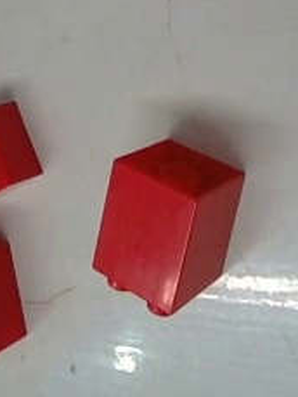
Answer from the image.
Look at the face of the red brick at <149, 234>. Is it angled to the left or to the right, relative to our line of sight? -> Left.
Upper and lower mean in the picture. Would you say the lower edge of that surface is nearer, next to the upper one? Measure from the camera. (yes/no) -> No.
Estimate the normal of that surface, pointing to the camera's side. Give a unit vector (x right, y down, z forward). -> (-0.56, 0.27, -0.78)
